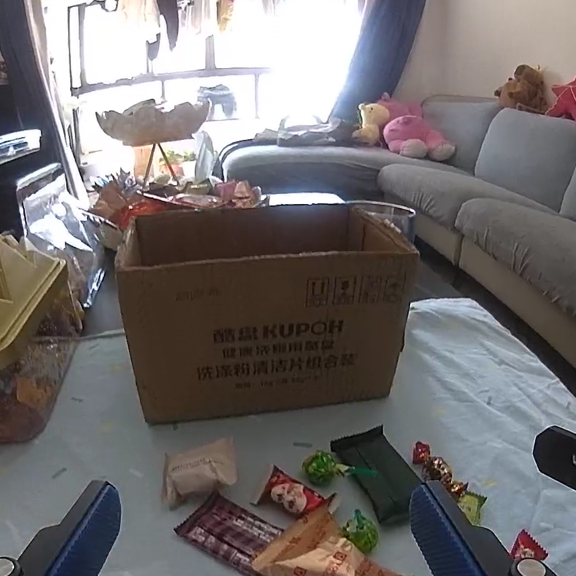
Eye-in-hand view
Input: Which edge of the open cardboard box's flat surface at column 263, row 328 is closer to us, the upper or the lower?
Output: Upper
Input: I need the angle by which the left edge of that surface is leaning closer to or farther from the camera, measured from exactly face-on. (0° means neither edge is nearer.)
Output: 11° closer
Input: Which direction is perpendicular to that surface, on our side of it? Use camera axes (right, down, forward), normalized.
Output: x=0.21, y=0.45, z=-0.87
